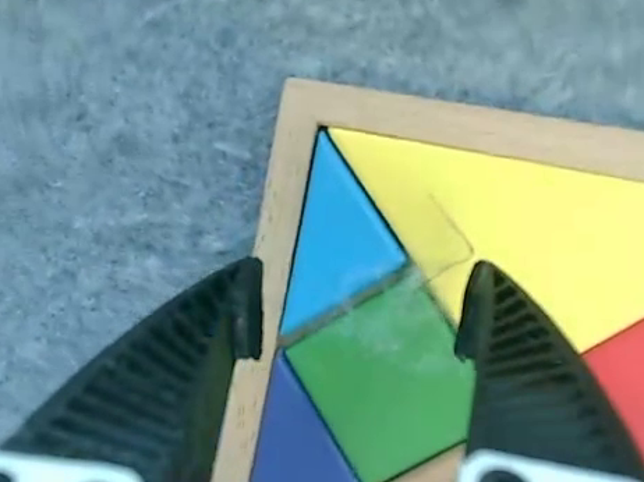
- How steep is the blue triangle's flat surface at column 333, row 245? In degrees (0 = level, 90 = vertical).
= 2 degrees
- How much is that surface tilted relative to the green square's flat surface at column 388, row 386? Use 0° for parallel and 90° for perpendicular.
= 0 degrees
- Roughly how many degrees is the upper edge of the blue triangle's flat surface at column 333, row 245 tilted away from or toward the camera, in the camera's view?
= 7 degrees toward the camera
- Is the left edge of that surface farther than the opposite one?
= Yes
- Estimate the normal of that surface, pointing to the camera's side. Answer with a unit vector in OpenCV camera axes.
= [-0.23, 0.11, -0.97]
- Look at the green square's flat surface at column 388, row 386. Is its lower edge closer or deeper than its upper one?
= Deeper
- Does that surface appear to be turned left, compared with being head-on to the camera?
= Yes
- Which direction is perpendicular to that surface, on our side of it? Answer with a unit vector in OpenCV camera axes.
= [-0.23, 0.11, -0.97]
